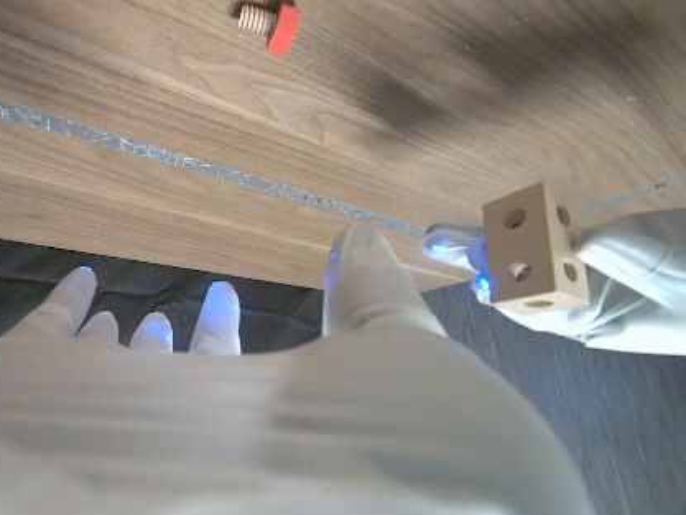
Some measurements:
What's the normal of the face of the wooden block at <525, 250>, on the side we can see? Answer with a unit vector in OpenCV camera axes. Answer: [-0.68, -0.21, -0.70]
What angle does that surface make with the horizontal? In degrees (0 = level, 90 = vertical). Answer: 85°
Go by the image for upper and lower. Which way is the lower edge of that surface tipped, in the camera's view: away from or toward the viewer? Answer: Toward
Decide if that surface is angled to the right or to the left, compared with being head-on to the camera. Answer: Left
